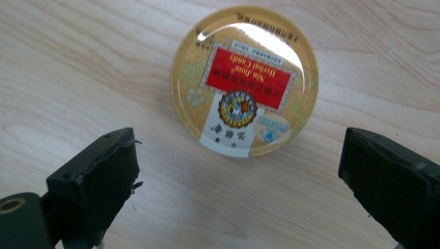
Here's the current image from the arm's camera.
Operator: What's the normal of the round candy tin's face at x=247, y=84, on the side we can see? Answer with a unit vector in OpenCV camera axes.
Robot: [0.07, 0.19, -0.98]
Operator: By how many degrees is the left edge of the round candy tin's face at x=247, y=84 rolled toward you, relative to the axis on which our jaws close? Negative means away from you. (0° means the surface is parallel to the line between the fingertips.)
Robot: 4
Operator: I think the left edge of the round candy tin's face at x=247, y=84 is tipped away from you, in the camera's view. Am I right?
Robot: no
